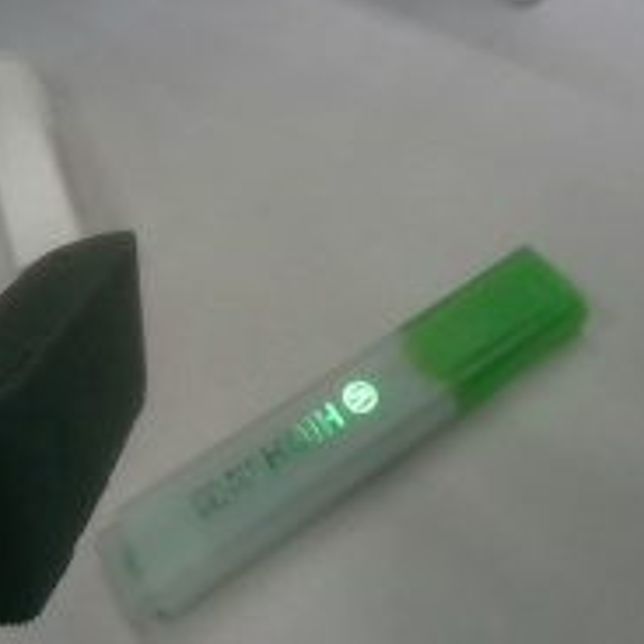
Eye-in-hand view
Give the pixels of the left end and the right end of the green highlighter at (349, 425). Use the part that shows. (111, 586) and (567, 276)
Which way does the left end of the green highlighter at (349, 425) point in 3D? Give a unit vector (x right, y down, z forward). [-0.84, 0.53, -0.15]
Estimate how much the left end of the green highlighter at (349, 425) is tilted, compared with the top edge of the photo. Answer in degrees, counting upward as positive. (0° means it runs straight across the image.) -34
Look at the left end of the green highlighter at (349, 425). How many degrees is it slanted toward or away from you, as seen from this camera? Toward by 7°
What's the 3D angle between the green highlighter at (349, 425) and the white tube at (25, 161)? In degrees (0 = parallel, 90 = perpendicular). 80°
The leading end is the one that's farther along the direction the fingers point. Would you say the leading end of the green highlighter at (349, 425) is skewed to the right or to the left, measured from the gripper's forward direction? Right
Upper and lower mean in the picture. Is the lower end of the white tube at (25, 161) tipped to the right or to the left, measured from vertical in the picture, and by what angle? Right by 12°
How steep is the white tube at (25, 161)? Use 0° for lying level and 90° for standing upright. 1°
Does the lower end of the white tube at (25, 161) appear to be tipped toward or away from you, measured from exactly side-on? Toward
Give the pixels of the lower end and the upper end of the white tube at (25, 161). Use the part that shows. (47, 262) and (2, 56)
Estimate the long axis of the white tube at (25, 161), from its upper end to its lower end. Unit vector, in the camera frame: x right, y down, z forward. [0.38, 0.78, -0.50]
